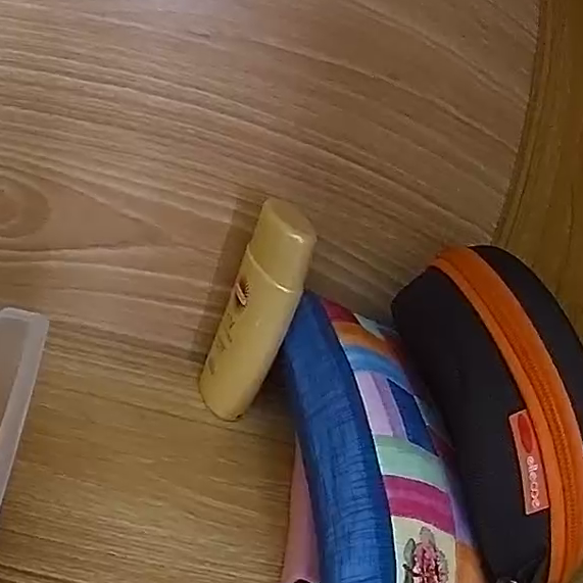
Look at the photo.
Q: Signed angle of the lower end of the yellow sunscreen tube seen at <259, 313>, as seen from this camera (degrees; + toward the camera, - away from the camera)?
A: -26
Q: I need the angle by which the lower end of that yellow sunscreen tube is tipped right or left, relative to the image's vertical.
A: 22 degrees left
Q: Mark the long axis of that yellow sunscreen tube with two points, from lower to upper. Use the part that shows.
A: <213, 415> and <296, 207>
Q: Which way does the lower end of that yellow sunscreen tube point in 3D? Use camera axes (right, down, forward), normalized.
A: [-0.40, 0.83, 0.38]
